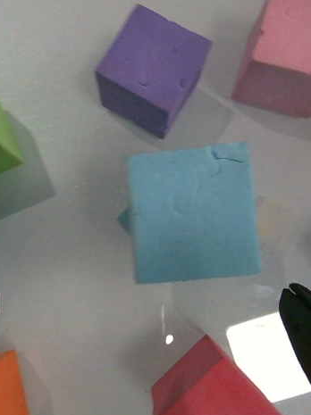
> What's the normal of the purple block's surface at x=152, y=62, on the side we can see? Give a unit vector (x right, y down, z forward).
(0.09, -0.15, -0.99)
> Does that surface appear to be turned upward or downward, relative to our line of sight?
Up.
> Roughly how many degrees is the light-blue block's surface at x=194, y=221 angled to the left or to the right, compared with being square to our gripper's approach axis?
8 degrees left.
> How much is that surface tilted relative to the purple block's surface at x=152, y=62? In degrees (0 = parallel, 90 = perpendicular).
3 degrees.
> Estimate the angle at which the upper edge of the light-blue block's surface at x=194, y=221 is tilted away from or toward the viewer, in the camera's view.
8 degrees away.
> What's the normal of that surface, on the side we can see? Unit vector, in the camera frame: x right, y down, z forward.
(0.06, -0.18, -0.98)
